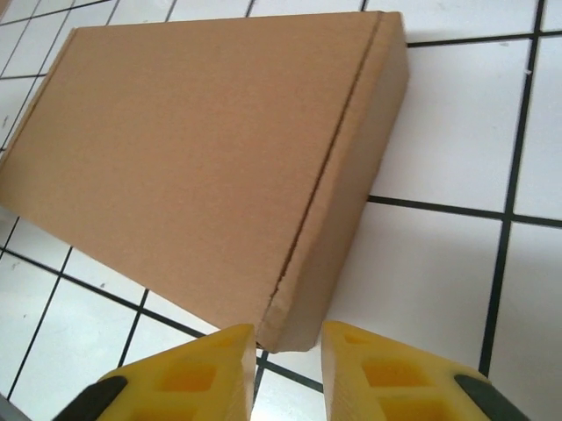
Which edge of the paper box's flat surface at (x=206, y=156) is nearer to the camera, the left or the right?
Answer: Right
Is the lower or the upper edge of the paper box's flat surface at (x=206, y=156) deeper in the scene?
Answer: Upper
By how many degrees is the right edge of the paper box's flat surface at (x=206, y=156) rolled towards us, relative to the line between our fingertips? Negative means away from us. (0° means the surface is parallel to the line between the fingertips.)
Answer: 24
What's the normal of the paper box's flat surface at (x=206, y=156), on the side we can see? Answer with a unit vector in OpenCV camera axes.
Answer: x=-0.42, y=-0.31, z=-0.85
